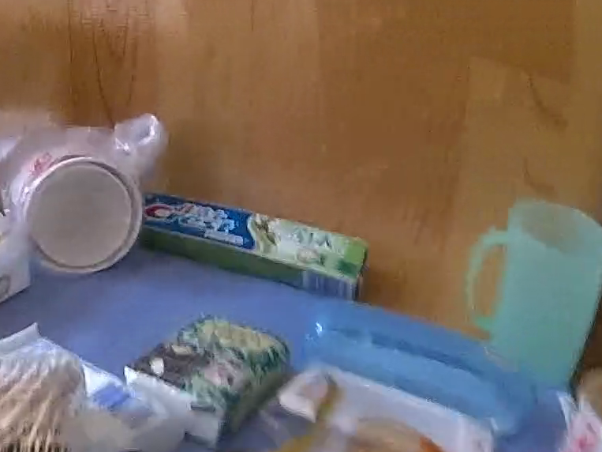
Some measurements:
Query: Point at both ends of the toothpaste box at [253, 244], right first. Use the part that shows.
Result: [363, 275] and [141, 216]
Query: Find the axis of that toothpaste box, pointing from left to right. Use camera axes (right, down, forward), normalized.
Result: (0.96, 0.22, -0.15)
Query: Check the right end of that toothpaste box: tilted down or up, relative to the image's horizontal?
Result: down
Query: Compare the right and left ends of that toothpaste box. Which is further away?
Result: left
